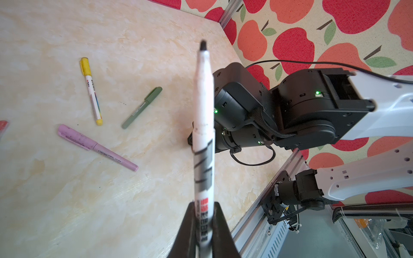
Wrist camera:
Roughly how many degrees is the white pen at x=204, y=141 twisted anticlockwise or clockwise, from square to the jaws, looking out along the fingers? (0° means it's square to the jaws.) 0°
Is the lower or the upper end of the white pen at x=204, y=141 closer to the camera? upper
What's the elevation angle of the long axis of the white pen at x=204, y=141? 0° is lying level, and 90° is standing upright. 36°
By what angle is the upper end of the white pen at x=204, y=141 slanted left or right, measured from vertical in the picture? 0°
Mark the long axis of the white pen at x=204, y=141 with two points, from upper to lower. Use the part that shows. x=203, y=40 and x=204, y=257
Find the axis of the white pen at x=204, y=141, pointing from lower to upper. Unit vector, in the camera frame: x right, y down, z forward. [0.00, -0.96, -0.29]
